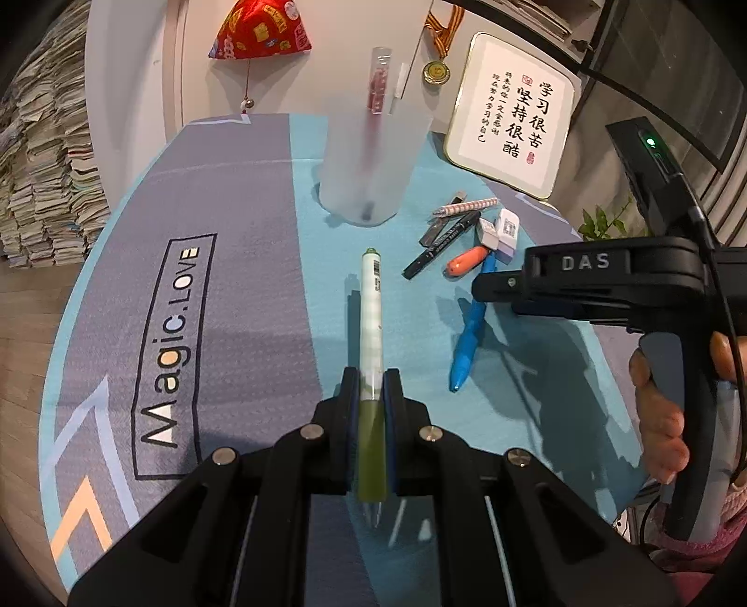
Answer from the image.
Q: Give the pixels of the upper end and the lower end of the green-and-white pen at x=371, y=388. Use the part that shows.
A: x=370, y=248 and x=372, y=526
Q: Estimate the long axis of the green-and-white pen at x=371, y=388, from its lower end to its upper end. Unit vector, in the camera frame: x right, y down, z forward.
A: [-0.01, -0.87, 0.49]
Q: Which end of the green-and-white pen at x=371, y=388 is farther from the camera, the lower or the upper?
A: The upper end
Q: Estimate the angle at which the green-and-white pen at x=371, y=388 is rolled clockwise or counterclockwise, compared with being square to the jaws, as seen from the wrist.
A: Counterclockwise by 1°
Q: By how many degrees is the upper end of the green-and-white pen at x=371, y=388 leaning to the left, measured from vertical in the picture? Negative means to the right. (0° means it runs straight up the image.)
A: 0
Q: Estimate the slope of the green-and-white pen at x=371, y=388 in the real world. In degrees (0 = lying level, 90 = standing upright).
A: 8°
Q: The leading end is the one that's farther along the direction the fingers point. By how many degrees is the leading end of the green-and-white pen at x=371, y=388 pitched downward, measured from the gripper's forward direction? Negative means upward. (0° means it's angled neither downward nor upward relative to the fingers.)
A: -46
